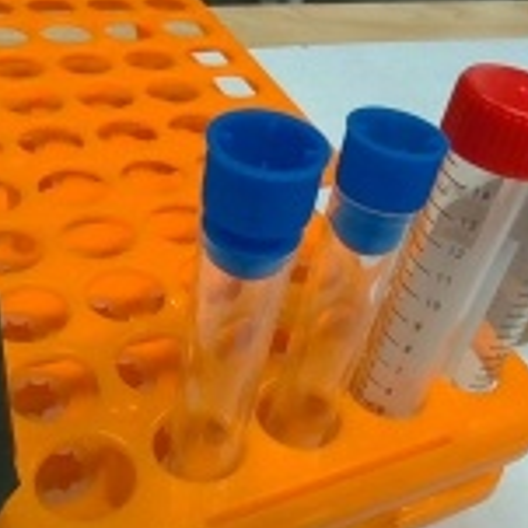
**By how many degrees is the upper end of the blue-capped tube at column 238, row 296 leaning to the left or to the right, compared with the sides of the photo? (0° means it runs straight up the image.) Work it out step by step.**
Ends: upper column 280, row 113; lower column 196, row 480
Result: 13° to the right.

